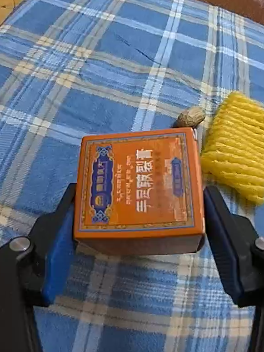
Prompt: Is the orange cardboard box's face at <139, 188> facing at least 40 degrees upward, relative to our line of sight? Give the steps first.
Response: Normal (right, down, forward): x=-0.15, y=-0.41, z=-0.90
Result: Nope.

